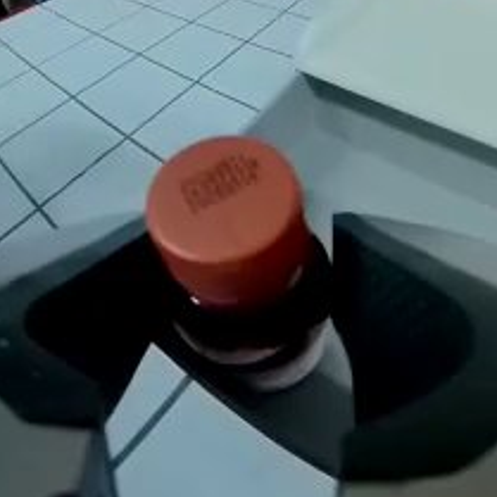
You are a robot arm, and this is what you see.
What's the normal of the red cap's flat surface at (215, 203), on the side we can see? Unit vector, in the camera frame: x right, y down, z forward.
x=-0.06, y=-0.42, z=-0.90
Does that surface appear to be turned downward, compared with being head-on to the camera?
no
